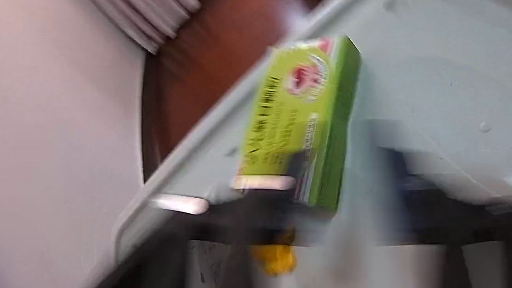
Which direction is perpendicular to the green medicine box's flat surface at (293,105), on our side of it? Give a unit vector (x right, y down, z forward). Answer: (-0.61, -0.34, -0.72)
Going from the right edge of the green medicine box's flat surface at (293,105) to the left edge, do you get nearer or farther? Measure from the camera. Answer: Farther
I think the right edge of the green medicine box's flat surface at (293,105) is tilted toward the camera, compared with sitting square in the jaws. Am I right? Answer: Yes
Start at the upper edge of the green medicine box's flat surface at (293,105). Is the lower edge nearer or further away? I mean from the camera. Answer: Nearer
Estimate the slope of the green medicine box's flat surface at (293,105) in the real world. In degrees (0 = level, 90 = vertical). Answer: 5°
